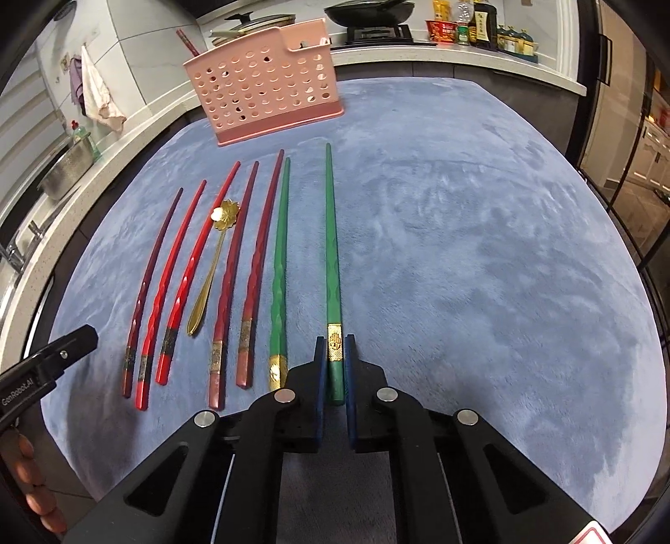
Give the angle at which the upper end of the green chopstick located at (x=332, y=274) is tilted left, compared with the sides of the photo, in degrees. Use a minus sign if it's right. 2
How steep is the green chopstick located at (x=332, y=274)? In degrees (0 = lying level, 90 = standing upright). 1 degree
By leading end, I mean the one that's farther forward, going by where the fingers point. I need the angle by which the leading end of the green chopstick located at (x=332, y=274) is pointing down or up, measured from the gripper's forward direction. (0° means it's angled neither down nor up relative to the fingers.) Up by 40 degrees
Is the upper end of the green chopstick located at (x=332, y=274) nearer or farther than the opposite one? Farther
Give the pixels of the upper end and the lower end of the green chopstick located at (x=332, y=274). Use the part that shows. (x=328, y=143) and (x=337, y=404)
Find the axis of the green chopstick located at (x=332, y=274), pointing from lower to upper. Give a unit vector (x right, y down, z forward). x=-0.03, y=-0.80, z=0.60
